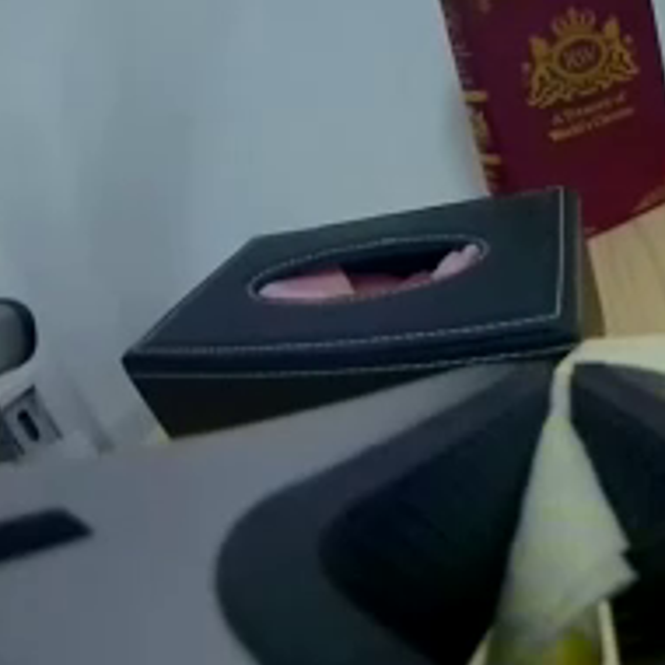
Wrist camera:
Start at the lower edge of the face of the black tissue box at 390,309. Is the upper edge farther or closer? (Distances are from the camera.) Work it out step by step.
Normal (right, down, forward): (-0.36, -0.79, -0.49)
Result: farther
